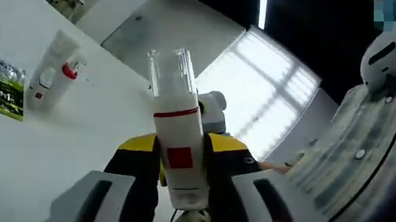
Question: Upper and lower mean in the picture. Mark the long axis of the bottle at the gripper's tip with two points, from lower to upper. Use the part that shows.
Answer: x=191, y=211 and x=169, y=48

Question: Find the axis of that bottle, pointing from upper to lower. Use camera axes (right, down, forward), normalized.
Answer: (0.11, 0.96, 0.25)

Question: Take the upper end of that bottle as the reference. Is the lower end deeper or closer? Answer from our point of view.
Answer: deeper

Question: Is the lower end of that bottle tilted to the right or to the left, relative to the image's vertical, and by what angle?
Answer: 8° right

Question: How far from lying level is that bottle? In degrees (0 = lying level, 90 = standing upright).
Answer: 37°

